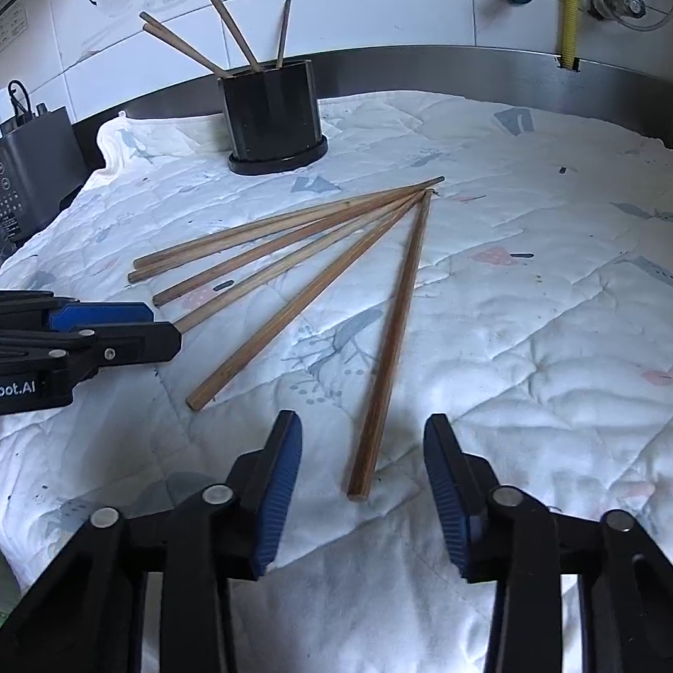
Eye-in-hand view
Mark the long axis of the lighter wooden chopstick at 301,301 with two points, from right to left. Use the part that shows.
416,198 and 190,408

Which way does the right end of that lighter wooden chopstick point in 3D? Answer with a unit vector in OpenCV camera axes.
[0.58, -0.63, 0.52]

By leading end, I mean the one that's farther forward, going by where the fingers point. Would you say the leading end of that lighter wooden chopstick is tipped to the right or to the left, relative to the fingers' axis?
Right.

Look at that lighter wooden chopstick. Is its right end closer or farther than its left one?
Farther.

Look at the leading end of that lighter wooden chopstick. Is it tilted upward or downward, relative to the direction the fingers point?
Up.

